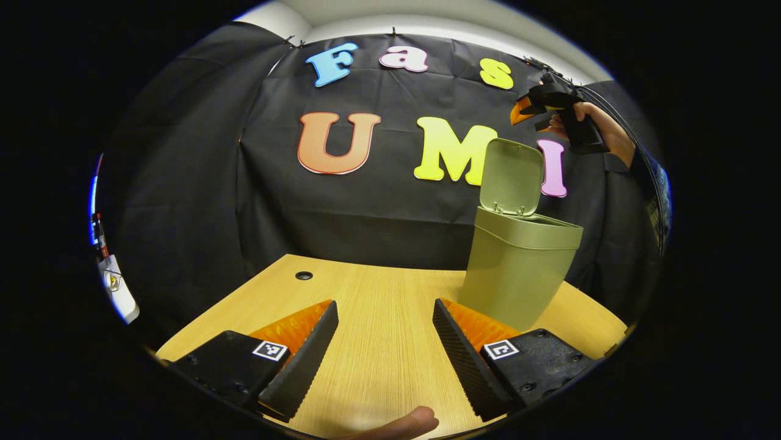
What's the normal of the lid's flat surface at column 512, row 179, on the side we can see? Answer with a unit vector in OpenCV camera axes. [-0.04, 0.24, -0.97]
